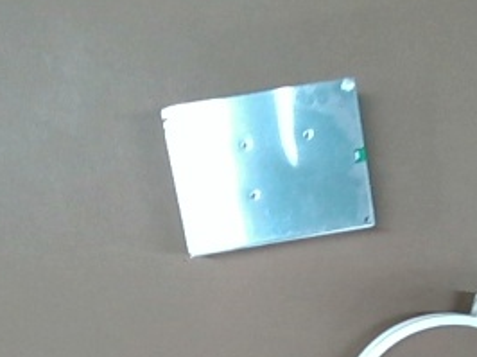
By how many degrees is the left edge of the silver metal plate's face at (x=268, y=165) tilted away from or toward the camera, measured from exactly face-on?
0 deg
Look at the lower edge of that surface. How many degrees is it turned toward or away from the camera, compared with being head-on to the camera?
3 deg toward the camera
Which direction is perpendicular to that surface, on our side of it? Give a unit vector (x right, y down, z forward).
x=-0.05, y=-0.03, z=-1.00
